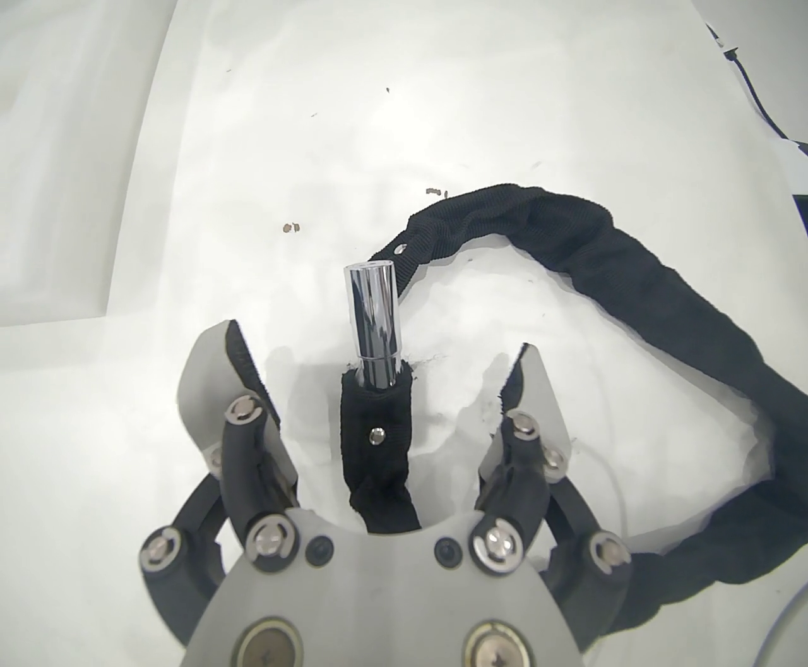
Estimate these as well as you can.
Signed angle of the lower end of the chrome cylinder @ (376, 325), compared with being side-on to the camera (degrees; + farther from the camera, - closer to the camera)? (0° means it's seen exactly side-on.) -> 10
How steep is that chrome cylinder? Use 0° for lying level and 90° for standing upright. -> 23°
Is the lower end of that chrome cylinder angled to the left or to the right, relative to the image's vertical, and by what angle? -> 3° right
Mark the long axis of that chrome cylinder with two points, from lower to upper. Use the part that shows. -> (380, 389) and (372, 260)
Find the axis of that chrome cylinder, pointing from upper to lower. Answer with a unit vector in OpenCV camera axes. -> x=0.04, y=0.98, z=0.19
